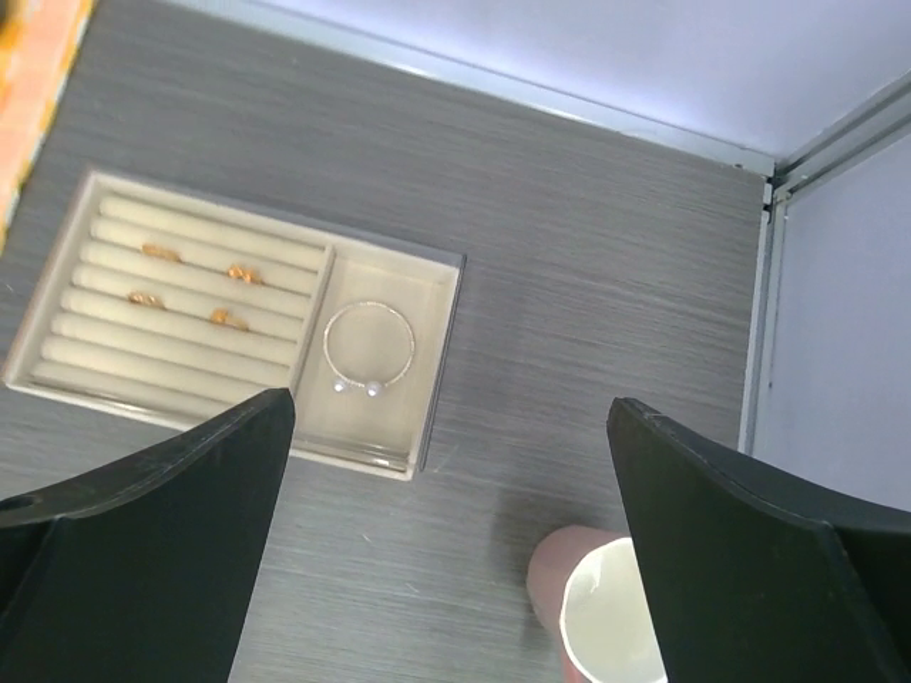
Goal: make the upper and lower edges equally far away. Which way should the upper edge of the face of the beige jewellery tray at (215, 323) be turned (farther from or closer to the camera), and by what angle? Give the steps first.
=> Normal (right, down, forward): [0.20, -0.15, -0.97]
Result: Turn it closer to the camera by 11°.
